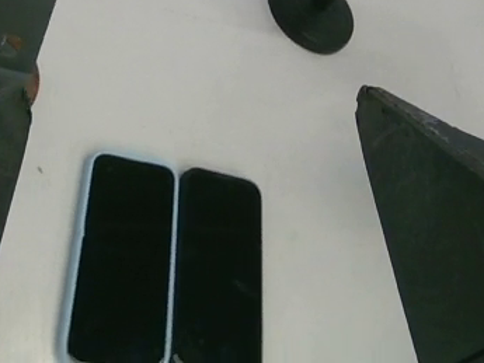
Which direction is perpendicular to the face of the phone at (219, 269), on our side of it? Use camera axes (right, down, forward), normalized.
x=0.50, y=-0.29, z=-0.81
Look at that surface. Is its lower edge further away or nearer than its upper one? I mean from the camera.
nearer
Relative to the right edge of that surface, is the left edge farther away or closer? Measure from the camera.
closer
